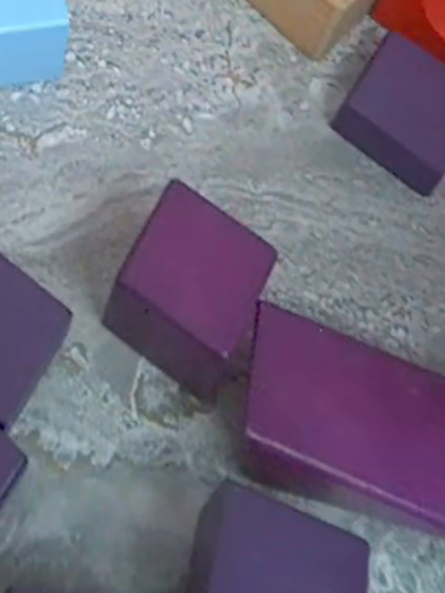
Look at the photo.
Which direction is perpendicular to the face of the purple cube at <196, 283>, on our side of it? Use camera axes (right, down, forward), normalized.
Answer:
x=0.23, y=-0.32, z=-0.92
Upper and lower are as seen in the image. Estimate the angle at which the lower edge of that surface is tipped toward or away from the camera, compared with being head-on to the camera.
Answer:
toward by 20°
